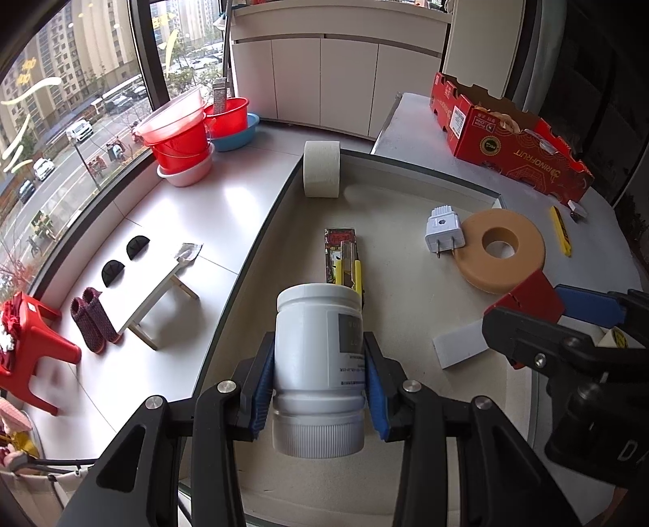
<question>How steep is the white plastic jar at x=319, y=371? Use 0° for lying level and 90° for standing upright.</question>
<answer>6 deg</answer>
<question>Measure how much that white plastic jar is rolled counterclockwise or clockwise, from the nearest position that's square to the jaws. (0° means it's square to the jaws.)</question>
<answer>0 deg</answer>
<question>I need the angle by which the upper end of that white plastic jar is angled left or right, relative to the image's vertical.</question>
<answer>0 deg</answer>
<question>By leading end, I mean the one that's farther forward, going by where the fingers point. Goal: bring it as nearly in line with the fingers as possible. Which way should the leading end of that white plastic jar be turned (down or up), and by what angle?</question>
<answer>Turn it down by 50 deg</answer>
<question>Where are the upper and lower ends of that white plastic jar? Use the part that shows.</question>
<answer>x=320, y=283 and x=319, y=458</answer>
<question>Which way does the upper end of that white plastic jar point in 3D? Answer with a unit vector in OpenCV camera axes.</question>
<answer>[-0.01, -0.89, 0.46]</answer>
